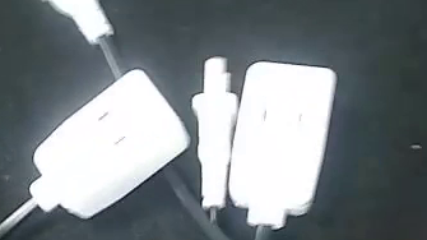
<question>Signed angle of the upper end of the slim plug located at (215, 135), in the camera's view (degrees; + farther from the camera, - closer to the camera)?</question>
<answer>5</answer>
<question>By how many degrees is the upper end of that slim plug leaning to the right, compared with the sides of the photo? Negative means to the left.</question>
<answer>1</answer>
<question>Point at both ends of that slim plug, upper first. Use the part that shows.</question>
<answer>(217, 57) and (214, 208)</answer>
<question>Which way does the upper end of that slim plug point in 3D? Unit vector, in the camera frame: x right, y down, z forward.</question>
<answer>x=0.02, y=-0.99, z=0.11</answer>
